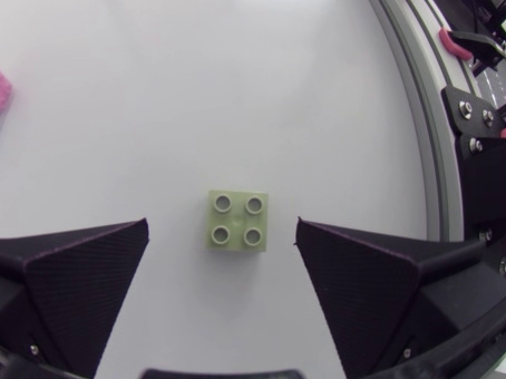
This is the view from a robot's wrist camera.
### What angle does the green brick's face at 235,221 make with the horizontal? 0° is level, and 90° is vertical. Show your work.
Normal (right, down, forward): [0.13, -0.15, -0.98]
Up: [0.12, -0.18, -0.98]
Result: 2 deg

